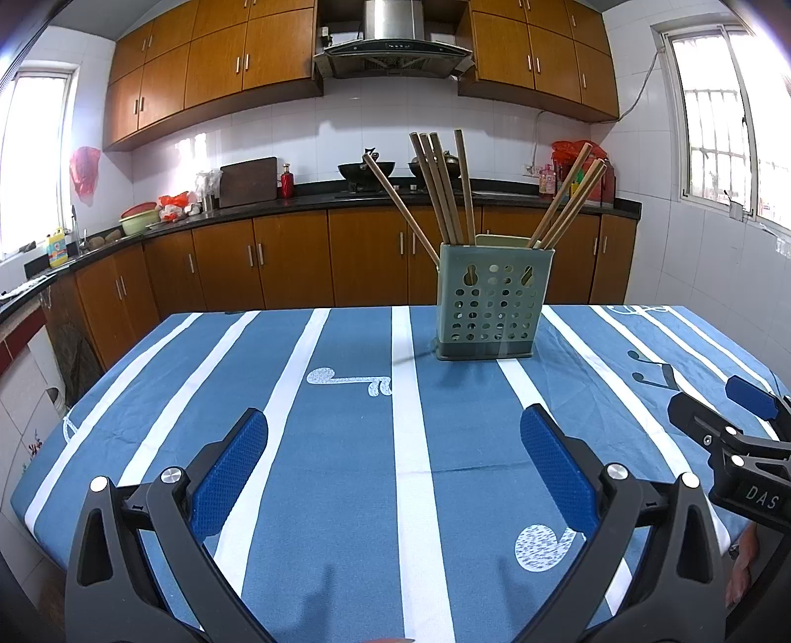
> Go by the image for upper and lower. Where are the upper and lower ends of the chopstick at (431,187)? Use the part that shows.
(413,132) and (447,244)
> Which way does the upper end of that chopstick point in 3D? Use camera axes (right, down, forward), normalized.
(-0.32, -0.64, -0.70)
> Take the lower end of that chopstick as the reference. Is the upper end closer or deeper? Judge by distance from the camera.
Closer
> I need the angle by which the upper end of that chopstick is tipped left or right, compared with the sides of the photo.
17 degrees left
